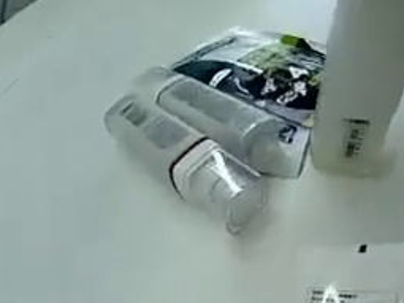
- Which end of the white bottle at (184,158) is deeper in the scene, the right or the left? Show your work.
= Ends: left (110,107); right (259,211)
Axis, right to left (right, down, forward): (-0.69, -0.47, 0.55)
Result: The left end
